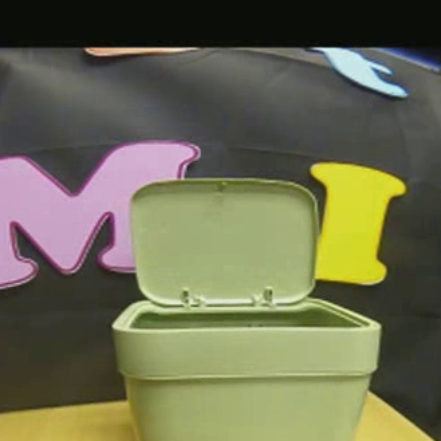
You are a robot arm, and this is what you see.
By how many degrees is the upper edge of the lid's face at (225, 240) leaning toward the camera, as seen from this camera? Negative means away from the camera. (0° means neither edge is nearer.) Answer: 6
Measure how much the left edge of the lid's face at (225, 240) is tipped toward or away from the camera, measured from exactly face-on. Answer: 9° toward
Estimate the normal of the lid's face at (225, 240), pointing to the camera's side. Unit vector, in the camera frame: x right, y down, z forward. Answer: (0.15, 0.05, -0.99)
